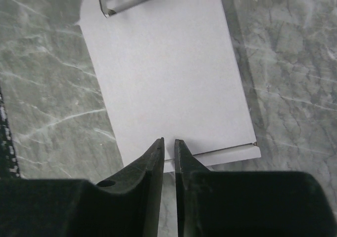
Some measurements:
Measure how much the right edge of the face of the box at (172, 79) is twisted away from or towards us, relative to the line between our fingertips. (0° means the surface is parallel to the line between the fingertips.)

Towards by 13 degrees.

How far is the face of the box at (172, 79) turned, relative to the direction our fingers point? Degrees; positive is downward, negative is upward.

-41

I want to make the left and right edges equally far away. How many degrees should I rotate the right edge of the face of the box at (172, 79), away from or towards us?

Turn it away from us by 15 degrees.

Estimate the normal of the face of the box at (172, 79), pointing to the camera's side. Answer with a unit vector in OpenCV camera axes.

[-0.27, 0.16, -0.95]

